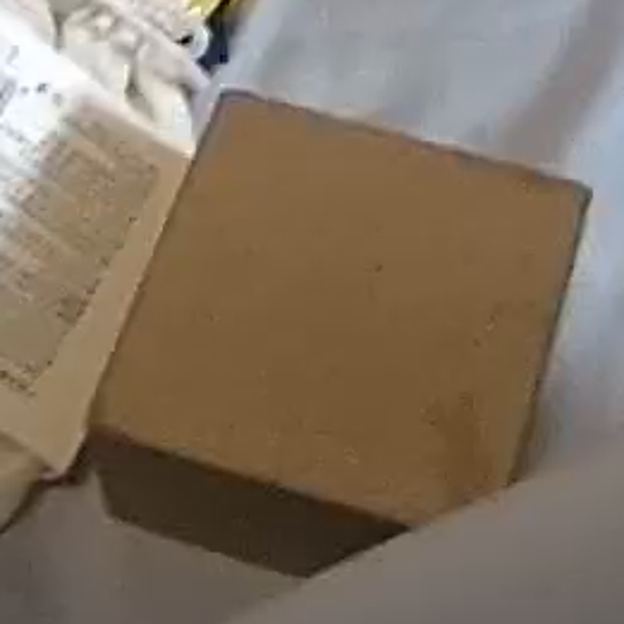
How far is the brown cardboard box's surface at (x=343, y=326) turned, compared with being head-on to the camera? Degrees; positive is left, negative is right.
-3
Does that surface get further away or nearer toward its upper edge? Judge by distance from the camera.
further away
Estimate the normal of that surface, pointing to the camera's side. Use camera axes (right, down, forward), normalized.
[0.04, -0.42, -0.90]
